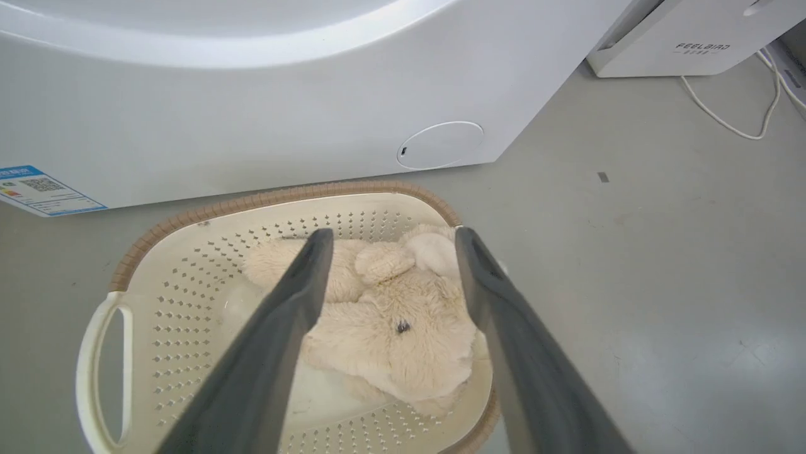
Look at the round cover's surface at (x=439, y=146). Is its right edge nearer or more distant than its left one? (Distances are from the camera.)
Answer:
More distant
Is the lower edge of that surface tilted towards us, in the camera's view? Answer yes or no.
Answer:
No
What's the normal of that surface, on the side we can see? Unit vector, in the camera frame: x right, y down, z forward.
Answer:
x=0.20, y=0.94, z=-0.27
